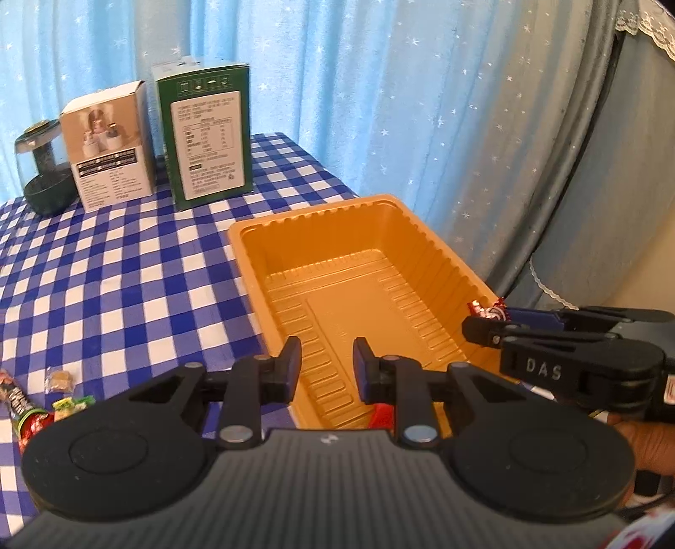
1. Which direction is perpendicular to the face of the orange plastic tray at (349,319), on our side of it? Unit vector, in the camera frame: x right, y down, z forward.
[0.12, -0.69, -0.71]
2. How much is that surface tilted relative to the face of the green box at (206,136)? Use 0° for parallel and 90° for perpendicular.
88°
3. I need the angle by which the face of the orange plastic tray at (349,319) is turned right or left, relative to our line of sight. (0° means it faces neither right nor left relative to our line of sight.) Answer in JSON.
{"direction": "right", "degrees": 11}
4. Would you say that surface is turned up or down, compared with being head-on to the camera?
Up
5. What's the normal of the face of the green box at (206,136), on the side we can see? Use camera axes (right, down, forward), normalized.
[0.52, 0.64, -0.57]
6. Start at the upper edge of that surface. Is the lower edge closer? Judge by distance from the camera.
No
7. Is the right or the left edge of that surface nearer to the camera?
The left edge
